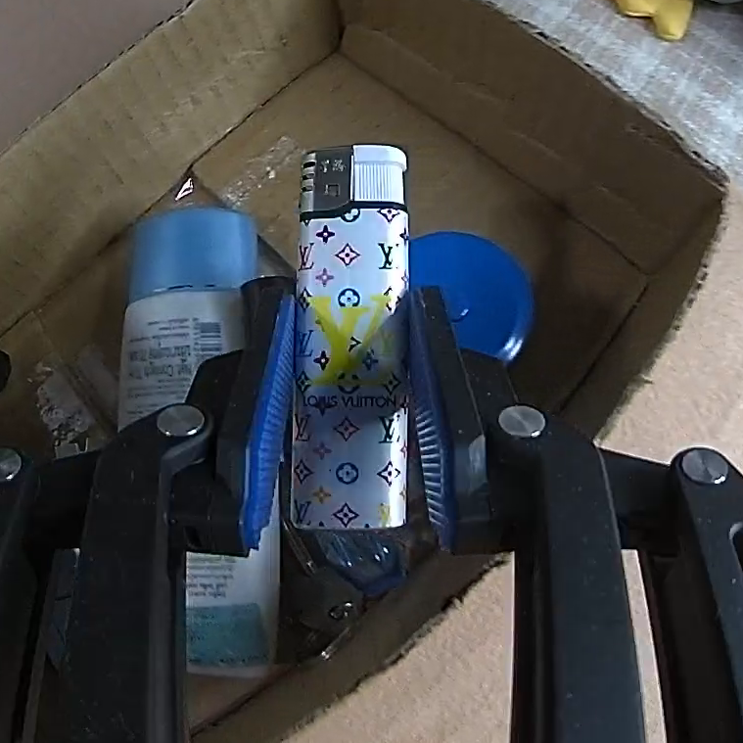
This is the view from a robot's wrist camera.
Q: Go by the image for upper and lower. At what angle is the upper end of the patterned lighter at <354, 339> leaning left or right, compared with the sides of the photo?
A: 2 degrees right.
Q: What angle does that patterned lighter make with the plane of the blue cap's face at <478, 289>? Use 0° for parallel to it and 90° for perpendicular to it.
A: 14 degrees.
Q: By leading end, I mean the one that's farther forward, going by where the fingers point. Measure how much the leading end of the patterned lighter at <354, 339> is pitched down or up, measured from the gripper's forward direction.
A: 55 degrees up.
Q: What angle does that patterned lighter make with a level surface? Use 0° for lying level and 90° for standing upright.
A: 13 degrees.
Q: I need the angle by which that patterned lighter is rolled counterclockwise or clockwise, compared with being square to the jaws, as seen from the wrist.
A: 2 degrees clockwise.
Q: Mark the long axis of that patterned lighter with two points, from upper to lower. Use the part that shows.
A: <359, 145> and <348, 531>
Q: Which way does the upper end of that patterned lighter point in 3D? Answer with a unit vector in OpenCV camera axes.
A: [0.02, -1.00, -0.02]
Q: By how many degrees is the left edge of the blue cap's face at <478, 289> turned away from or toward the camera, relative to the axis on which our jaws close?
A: 4 degrees away.
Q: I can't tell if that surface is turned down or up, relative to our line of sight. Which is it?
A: Up.
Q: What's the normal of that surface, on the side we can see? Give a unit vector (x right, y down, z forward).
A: [-0.03, -0.23, -0.97]
